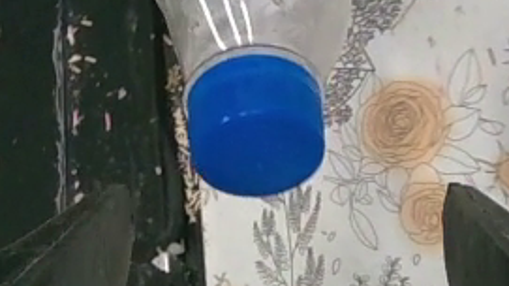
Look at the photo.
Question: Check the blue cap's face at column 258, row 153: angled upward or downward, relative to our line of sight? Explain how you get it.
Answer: Normal (right, down, forward): x=0.04, y=0.63, z=-0.78
Result: Downward.

